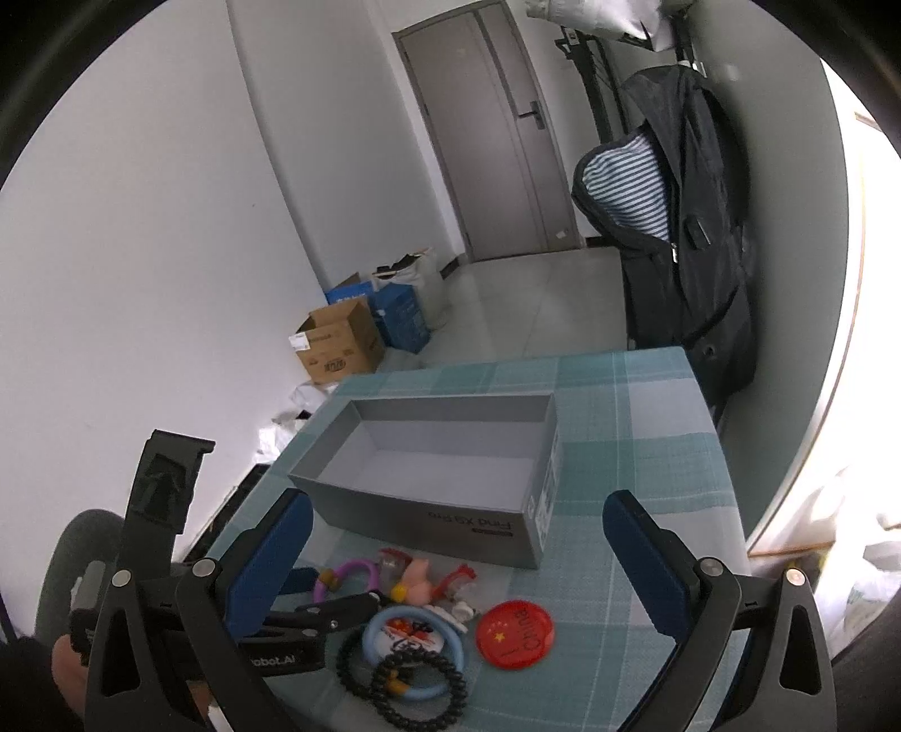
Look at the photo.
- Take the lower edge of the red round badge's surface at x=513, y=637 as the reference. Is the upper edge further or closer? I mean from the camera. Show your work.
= Normal (right, down, forward): x=-0.24, y=-0.85, z=-0.46
Result: further
